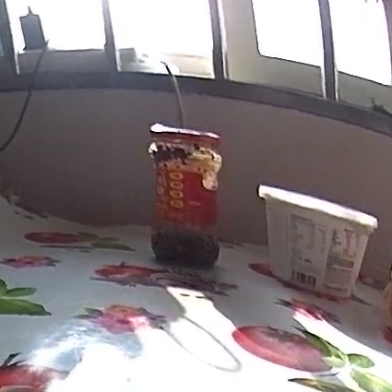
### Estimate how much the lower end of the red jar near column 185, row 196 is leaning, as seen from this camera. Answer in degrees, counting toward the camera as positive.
-6

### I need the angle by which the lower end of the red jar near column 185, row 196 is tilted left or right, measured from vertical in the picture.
1 degree left.

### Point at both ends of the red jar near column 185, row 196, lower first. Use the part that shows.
column 182, row 266 and column 185, row 126

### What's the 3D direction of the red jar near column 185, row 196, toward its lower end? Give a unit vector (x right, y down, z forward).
x=-0.09, y=0.99, z=0.11

